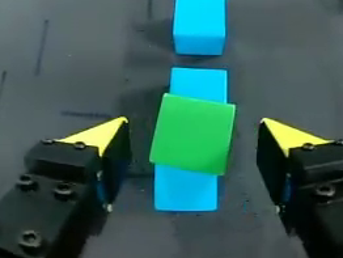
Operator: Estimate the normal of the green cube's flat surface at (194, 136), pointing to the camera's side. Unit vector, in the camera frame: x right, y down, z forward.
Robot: [-0.10, -0.12, -0.99]
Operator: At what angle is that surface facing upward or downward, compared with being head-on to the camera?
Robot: Upward by 5°
